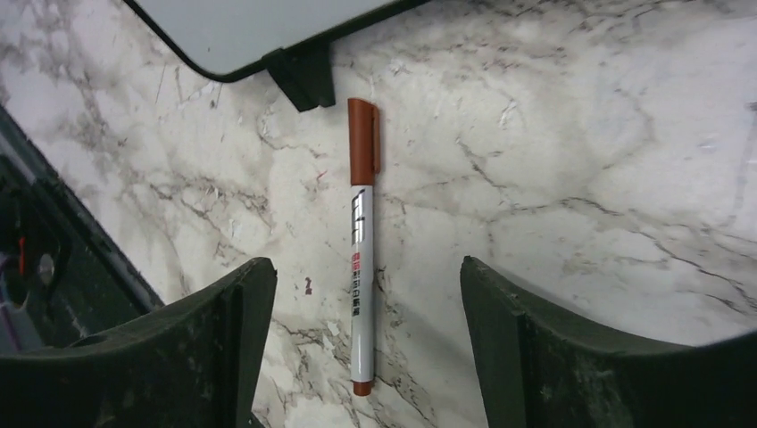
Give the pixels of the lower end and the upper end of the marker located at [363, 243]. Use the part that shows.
[361, 396] and [364, 98]
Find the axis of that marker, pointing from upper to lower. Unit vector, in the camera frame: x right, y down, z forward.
x=-0.01, y=1.00, z=0.00
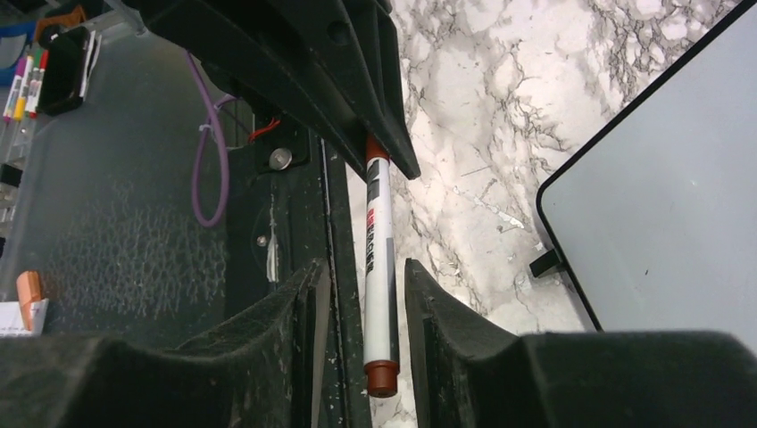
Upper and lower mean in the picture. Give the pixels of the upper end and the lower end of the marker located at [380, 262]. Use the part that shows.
[377, 135] and [384, 397]
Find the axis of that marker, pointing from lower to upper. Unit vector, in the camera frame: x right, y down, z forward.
x=-0.02, y=-0.74, z=0.67
